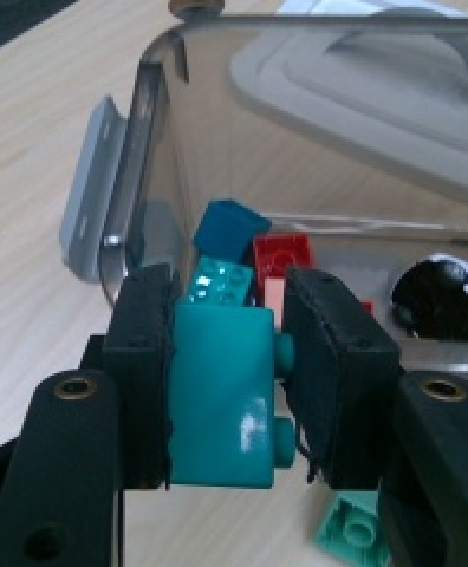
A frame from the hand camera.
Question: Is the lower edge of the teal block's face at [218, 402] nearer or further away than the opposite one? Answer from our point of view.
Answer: nearer

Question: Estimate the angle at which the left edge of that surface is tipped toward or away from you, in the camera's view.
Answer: 0 deg

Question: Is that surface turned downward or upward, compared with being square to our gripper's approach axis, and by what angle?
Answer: upward by 40 deg

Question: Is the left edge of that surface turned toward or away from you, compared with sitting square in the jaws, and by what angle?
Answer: away from me by 4 deg

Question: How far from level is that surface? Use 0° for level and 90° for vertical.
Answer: 6 deg

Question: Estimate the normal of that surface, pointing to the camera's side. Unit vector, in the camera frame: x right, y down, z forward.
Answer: (0.03, -0.39, -0.92)

